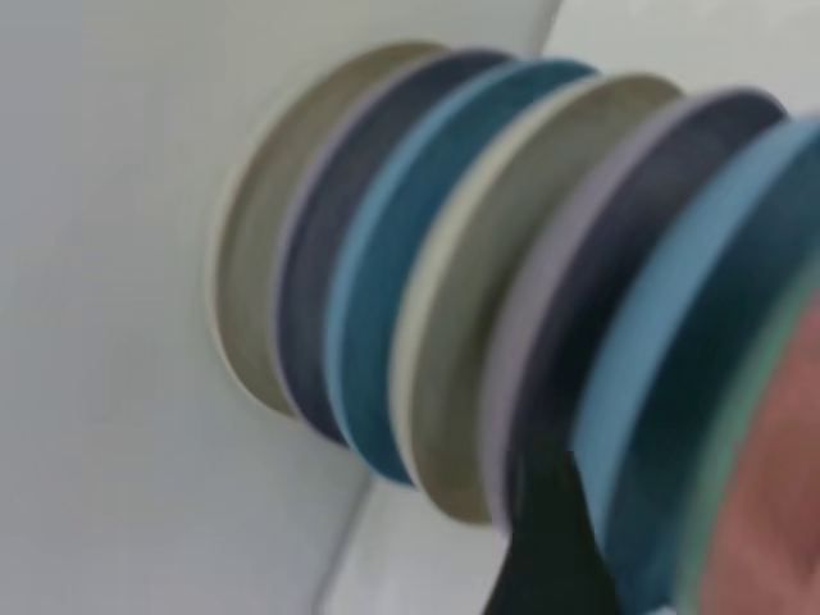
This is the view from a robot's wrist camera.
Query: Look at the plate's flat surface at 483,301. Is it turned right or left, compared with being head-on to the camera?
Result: right
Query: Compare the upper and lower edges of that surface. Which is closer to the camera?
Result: upper
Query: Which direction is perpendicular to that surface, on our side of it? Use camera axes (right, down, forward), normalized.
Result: [0.71, 0.28, -0.65]
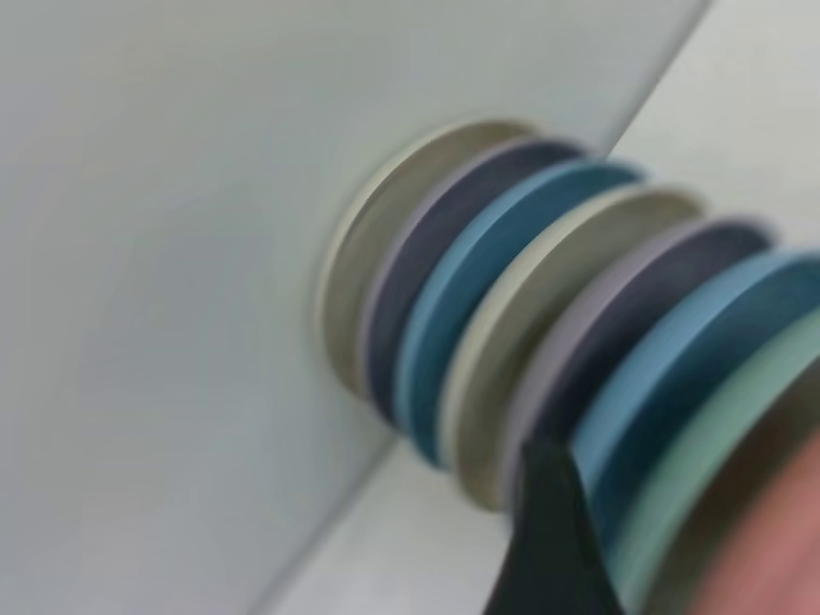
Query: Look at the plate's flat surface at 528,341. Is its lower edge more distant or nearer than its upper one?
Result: more distant
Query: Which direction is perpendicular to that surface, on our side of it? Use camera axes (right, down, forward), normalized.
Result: [0.63, 0.42, -0.66]
